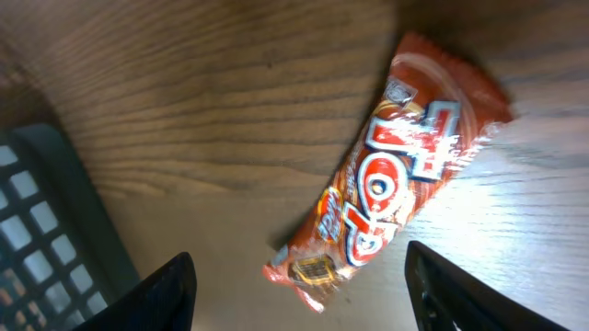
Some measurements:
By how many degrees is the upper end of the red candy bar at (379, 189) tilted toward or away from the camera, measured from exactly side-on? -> 38 degrees toward.
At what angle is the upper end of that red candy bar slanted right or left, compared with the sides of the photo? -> 40 degrees right.
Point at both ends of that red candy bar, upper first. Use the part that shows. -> (479, 68) and (288, 296)
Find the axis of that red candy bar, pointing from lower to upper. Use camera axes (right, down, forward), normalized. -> (0.39, -0.71, -0.59)
